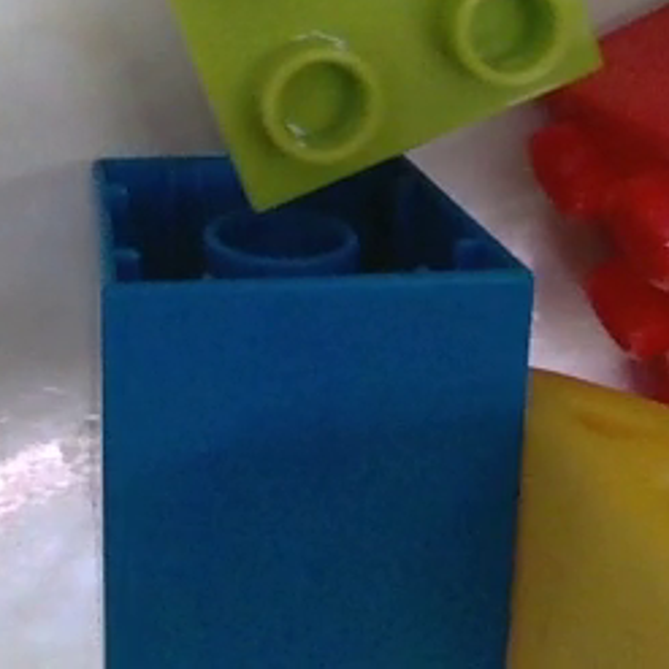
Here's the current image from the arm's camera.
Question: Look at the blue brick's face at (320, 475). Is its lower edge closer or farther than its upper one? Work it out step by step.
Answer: Normal (right, down, forward): x=0.20, y=0.41, z=-0.89
Result: Farther.

